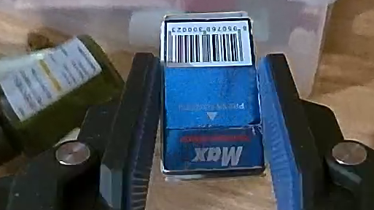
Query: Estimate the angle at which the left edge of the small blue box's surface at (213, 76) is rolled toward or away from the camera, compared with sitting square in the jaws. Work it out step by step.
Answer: Normal (right, down, forward): x=-0.04, y=-0.51, z=-0.86
Line between the fingertips: x=1.00, y=0.01, z=-0.03
Result: 1 degree away from the camera
